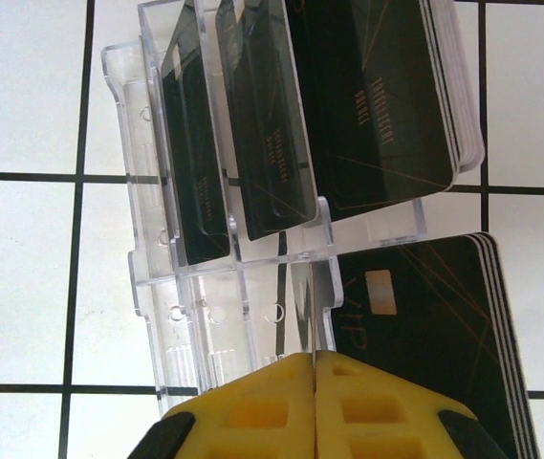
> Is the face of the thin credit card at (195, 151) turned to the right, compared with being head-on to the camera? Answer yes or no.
No.
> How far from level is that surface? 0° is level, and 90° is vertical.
48 degrees.
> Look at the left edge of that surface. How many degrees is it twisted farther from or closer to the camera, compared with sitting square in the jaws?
45 degrees farther.
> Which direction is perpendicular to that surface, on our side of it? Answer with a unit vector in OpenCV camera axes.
x=-0.77, y=0.07, z=-0.63
